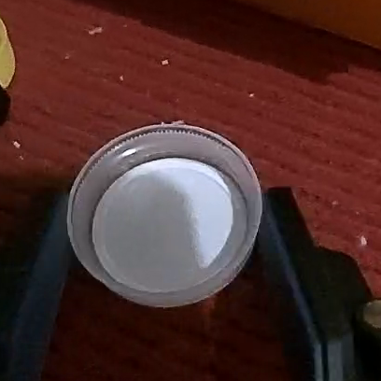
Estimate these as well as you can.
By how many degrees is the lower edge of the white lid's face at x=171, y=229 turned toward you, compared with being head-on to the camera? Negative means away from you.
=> 19
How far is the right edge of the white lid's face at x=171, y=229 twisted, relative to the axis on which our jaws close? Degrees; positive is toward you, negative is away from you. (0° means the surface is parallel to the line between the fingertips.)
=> 9
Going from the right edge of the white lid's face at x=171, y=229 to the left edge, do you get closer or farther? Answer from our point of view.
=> Farther
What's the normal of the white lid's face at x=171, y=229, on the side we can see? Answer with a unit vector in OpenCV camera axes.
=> x=-0.11, y=-0.39, z=-0.92
